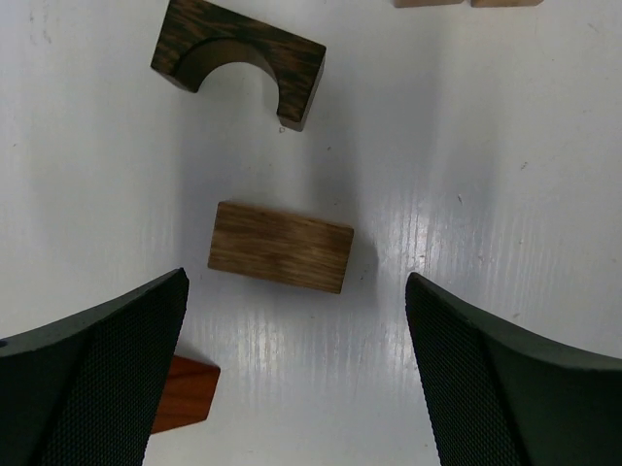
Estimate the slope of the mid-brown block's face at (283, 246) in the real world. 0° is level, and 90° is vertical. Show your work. Normal (right, down, forward): (0.01, 0.11, -0.99)
Up: (0.01, 0.13, -0.99)
Result: 1°
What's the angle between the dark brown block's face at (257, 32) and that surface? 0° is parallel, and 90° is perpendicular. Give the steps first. Normal (right, down, forward): (0.01, 0.12, -0.99)
Other normal: (0.01, 0.11, -0.99)
Result: 0°
